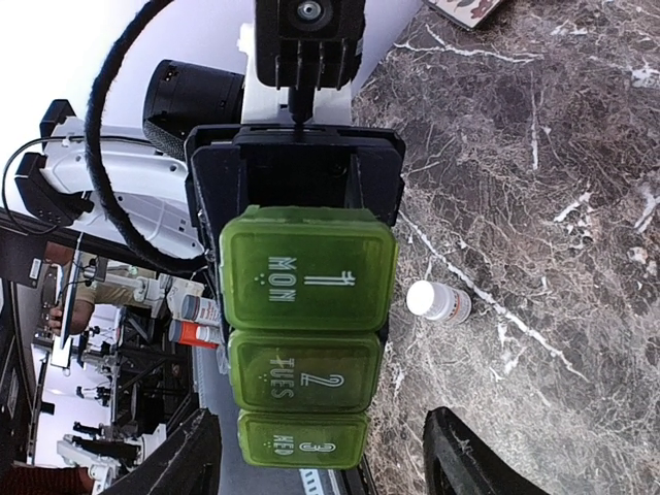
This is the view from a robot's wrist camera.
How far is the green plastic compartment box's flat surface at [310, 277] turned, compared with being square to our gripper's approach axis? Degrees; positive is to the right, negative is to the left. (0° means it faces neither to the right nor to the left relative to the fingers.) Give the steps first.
Normal (right, down, forward): [0.04, 0.31, -0.95]
Fingers: [-0.02, -0.43, 0.90]
Result: 1
